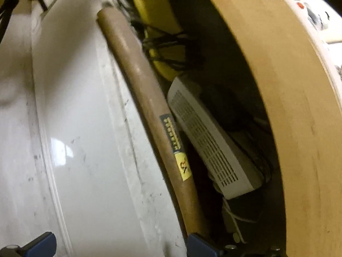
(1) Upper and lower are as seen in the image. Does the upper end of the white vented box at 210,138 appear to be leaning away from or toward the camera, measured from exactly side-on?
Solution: Away
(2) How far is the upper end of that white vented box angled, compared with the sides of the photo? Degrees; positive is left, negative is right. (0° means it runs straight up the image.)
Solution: 34
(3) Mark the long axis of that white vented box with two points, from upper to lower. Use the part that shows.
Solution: 168,84 and 245,196
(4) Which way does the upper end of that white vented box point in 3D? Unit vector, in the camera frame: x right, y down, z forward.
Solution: (-0.50, -0.75, 0.43)
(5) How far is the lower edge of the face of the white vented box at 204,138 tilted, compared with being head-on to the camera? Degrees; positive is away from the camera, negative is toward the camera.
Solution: 3
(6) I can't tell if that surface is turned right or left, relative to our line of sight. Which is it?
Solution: Left
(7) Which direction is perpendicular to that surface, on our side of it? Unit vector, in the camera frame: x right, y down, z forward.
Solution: (-0.70, 0.03, -0.72)
